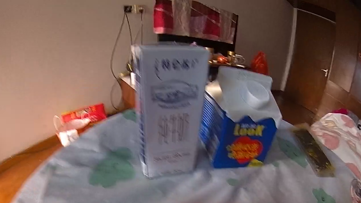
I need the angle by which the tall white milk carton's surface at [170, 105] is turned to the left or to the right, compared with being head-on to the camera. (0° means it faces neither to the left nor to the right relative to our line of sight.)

18° right

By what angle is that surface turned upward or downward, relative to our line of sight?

22° down

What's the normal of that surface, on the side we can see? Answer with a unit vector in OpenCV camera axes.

(0.32, 0.34, -0.88)

